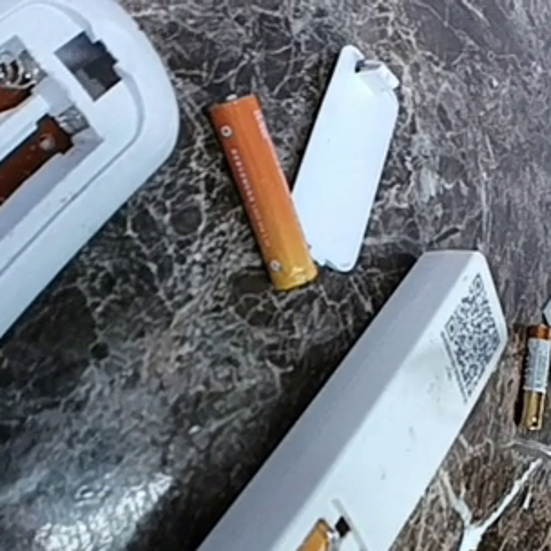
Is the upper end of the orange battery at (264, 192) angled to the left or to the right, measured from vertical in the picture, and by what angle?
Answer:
to the left by 20°
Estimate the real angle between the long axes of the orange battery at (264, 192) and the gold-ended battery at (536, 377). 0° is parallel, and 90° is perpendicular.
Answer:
36°
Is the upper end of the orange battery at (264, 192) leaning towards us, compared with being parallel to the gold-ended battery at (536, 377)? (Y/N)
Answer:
Y
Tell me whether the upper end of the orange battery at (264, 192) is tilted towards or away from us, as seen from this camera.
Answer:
towards us
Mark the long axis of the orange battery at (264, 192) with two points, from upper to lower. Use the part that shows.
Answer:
(229, 99) and (297, 286)
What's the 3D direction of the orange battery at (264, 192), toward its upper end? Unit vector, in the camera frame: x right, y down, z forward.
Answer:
[-0.31, -0.91, -0.27]
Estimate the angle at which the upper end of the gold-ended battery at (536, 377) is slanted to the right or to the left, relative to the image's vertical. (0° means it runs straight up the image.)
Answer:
to the right by 5°
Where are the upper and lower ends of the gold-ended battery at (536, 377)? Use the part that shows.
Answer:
(540, 324) and (530, 429)
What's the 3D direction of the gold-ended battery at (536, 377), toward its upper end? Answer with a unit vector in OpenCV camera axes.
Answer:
[0.10, -0.98, 0.19]
